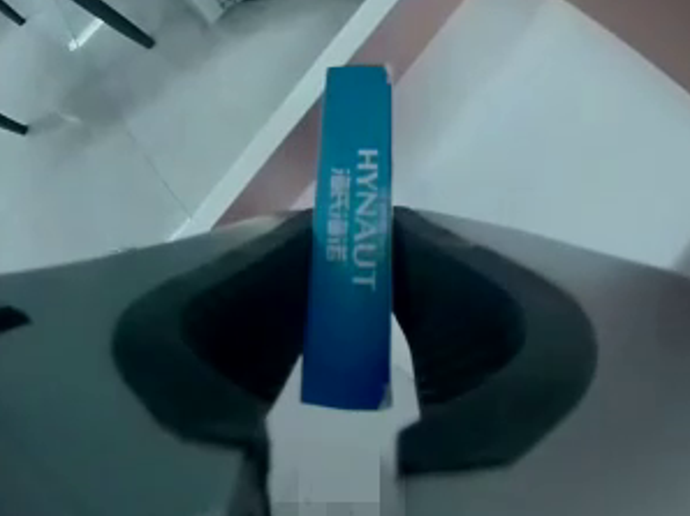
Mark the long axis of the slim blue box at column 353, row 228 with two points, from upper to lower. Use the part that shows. column 358, row 66 and column 348, row 410
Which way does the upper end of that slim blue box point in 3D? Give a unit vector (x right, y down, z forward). x=0.04, y=-0.99, z=-0.10
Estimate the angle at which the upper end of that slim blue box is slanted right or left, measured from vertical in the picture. right by 2 degrees
